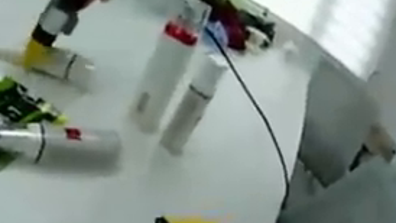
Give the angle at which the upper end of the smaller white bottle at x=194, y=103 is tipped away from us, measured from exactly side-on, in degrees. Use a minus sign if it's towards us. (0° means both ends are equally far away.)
-20
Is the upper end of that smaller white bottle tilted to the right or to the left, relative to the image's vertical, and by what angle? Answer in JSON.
{"direction": "right", "degrees": 28}
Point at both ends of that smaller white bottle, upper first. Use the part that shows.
x=217, y=56 and x=167, y=149
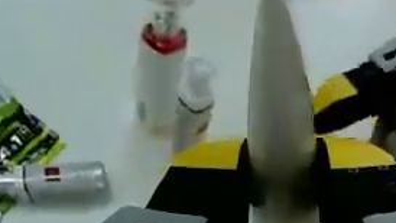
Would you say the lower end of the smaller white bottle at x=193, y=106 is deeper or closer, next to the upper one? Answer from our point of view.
deeper
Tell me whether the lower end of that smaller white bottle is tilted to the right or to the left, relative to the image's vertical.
left
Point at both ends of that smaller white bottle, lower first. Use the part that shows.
x=185, y=155 and x=203, y=58
